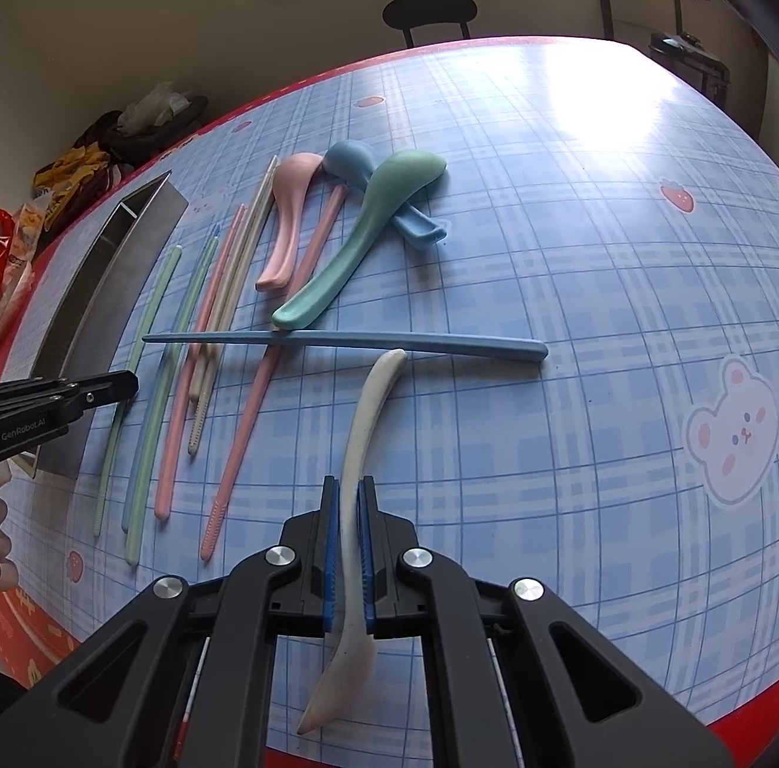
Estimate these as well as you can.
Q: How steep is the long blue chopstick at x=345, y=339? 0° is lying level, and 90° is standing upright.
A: 2 degrees.
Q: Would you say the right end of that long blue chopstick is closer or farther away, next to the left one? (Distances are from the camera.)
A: Closer.
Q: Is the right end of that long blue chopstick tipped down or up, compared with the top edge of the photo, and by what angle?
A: 2 degrees down.
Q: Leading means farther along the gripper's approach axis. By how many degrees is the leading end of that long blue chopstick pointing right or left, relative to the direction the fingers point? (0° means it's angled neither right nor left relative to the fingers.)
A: 67 degrees left.
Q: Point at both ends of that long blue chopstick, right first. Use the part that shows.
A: x=547, y=352 and x=143, y=338
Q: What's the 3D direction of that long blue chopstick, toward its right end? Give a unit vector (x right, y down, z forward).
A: x=0.96, y=0.08, z=-0.27
